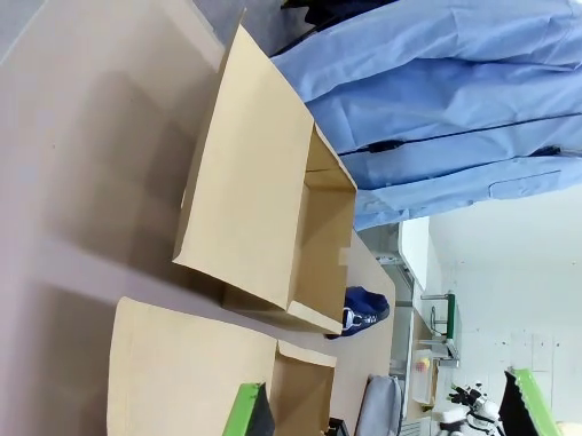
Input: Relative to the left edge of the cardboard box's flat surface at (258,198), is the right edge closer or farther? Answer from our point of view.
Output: Farther.
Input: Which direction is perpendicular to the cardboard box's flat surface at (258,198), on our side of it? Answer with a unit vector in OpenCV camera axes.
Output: (0.89, -0.05, -0.46)
